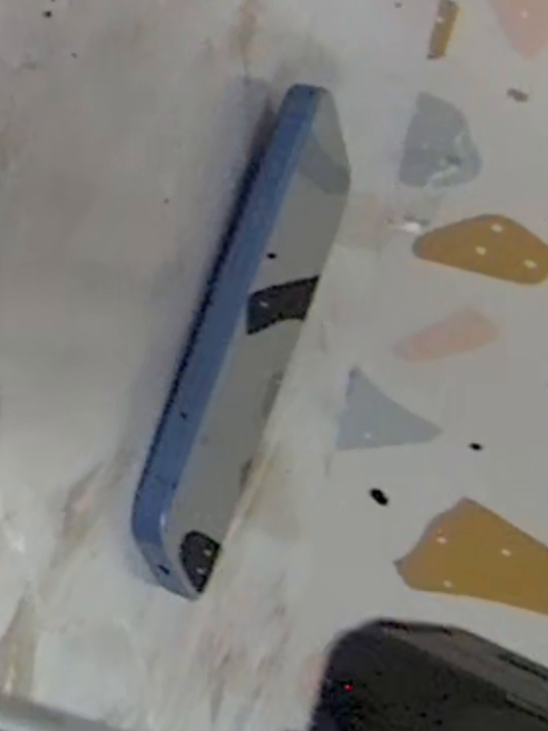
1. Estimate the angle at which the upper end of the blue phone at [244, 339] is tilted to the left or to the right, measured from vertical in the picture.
19° right.
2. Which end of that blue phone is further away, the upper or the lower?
Upper.
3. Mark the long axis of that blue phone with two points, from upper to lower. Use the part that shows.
[331, 90] and [159, 583]
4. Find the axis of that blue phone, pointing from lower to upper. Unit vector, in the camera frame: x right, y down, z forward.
(0.31, -0.93, 0.21)
